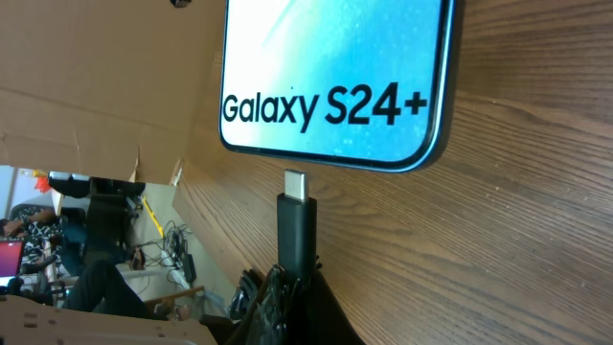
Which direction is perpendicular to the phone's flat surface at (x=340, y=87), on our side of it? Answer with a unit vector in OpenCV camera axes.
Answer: x=-0.64, y=0.00, z=-0.77
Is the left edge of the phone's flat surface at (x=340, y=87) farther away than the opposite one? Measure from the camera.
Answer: yes
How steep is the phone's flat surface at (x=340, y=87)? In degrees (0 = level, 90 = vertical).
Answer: 10°
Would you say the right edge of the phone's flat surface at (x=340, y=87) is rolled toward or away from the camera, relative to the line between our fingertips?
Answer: toward
